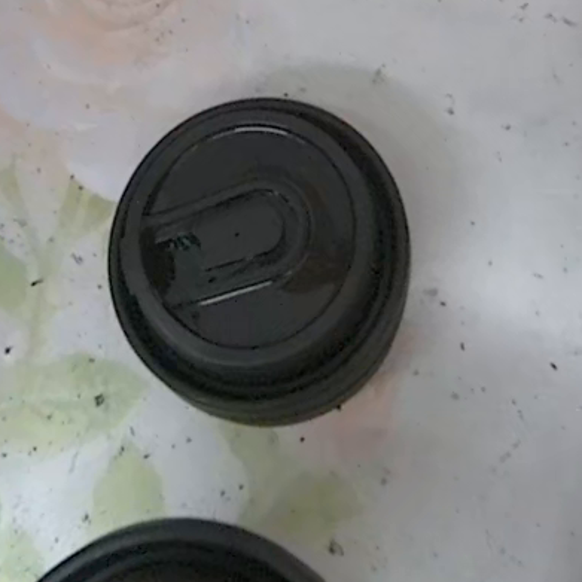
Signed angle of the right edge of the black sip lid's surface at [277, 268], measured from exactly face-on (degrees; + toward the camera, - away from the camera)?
10
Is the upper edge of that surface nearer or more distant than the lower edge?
More distant.
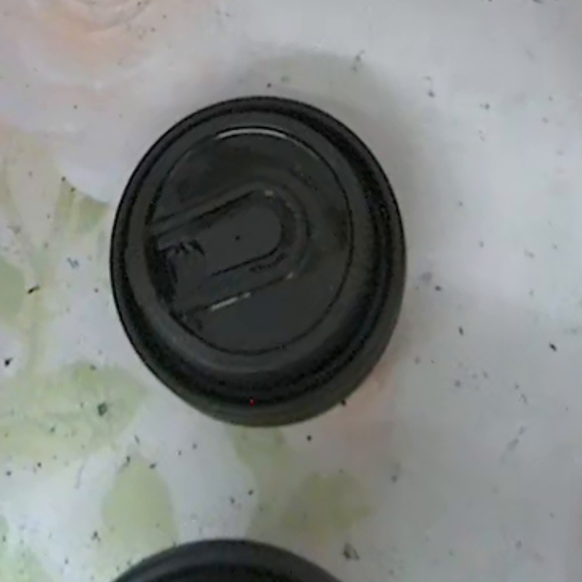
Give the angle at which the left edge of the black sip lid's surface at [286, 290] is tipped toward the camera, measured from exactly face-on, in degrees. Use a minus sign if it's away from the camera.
-7
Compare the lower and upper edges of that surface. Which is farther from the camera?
Upper.
